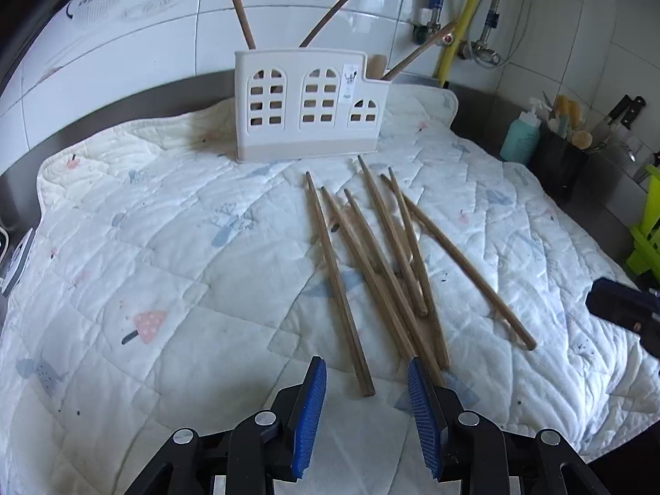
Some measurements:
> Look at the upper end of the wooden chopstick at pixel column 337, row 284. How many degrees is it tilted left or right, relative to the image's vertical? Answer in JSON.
{"direction": "left", "degrees": 16}
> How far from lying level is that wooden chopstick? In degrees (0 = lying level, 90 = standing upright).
0°
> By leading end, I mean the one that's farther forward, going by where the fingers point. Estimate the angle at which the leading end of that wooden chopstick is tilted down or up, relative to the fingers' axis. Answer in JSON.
{"direction": "up", "degrees": 38}
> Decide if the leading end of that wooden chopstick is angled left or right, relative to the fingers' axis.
left
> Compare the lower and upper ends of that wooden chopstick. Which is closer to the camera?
lower
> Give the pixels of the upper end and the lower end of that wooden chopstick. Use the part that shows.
column 307, row 171 and column 369, row 396
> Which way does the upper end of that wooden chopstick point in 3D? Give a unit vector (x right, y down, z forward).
(-0.19, -0.66, 0.72)
